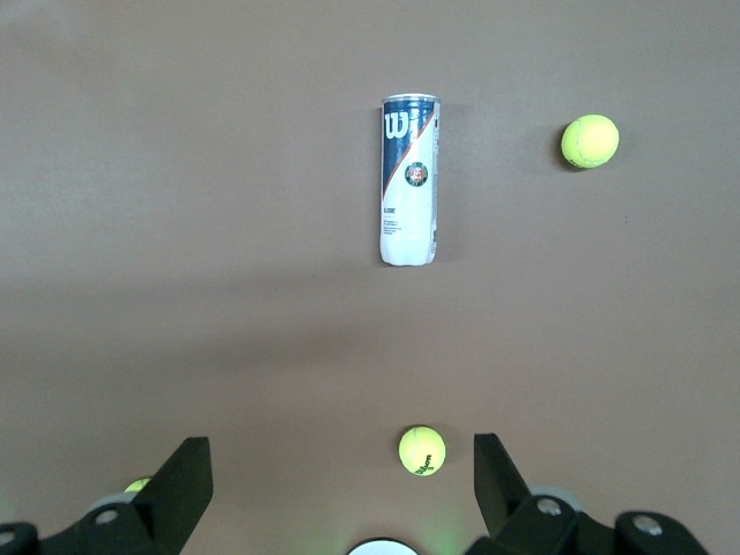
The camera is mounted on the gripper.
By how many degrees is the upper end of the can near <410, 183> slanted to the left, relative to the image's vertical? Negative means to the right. -2
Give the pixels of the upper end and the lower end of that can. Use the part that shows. <412, 94> and <407, 265>
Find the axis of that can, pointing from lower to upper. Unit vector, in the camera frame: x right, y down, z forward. (0.02, -0.99, -0.17)
